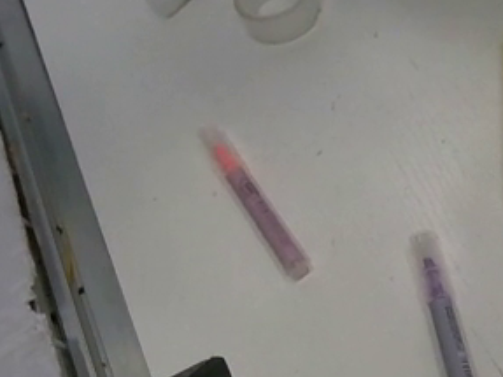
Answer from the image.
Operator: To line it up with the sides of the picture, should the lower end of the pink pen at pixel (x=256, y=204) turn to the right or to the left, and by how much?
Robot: turn it 33° left
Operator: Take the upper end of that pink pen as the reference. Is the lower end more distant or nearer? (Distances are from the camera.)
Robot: nearer
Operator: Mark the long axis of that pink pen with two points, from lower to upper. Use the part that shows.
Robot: (x=304, y=277) and (x=206, y=127)
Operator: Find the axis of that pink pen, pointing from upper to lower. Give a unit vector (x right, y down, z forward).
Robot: x=0.38, y=0.61, z=-0.70
